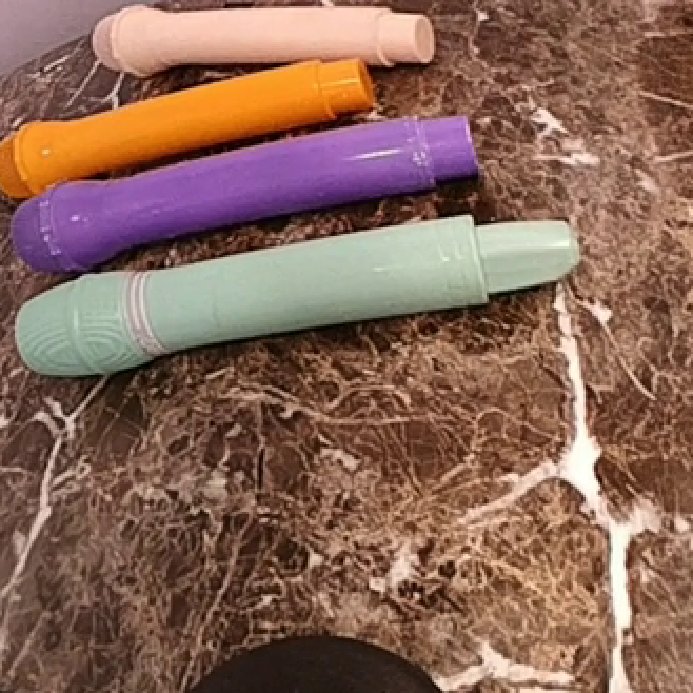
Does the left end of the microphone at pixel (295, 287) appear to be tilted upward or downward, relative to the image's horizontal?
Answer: down
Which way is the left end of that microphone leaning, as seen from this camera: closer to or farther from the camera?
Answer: farther
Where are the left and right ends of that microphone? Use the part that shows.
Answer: (16, 344) and (578, 248)
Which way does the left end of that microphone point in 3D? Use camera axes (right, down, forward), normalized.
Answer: [-0.97, 0.14, 0.20]
